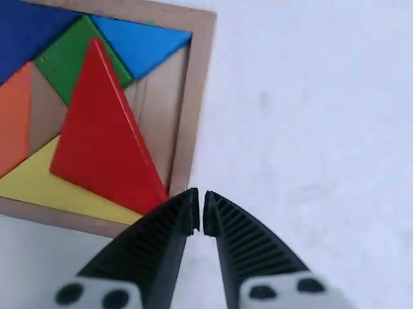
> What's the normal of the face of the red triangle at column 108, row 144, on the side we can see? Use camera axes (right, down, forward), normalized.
(-0.23, 0.29, -0.93)
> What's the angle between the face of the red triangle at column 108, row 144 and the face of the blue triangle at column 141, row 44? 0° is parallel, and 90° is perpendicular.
10 deg
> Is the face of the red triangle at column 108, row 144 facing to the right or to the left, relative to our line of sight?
left
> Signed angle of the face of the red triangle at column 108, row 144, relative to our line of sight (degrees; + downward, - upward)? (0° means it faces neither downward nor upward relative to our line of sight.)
18
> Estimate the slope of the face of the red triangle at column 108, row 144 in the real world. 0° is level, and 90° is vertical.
9 deg
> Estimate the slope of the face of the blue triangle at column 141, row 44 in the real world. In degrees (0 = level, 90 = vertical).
5 deg
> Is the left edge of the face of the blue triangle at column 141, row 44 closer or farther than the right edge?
farther
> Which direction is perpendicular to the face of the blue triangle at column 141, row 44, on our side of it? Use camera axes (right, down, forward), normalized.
(-0.13, 0.16, -0.98)
